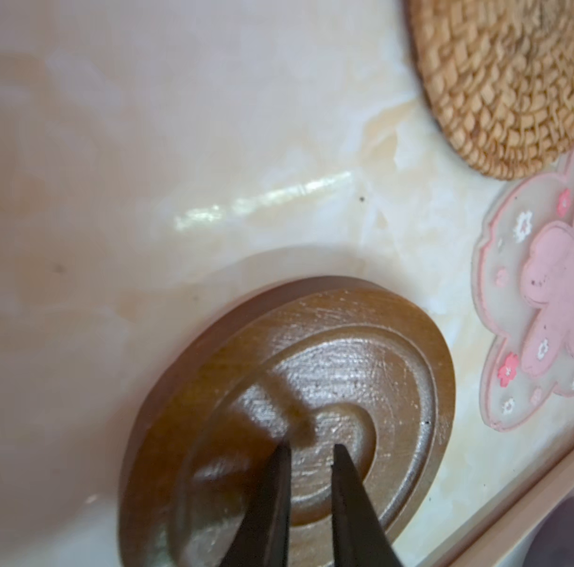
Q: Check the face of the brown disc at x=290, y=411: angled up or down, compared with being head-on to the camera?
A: down
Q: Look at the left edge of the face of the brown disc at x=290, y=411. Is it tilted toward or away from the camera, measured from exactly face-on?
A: toward
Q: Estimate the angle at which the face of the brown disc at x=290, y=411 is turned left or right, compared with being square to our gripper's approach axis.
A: right by 26 degrees
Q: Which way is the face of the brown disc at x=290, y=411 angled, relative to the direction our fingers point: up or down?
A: up
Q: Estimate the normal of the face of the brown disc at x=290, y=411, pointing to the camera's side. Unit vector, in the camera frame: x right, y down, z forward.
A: (0.37, 0.28, -0.89)
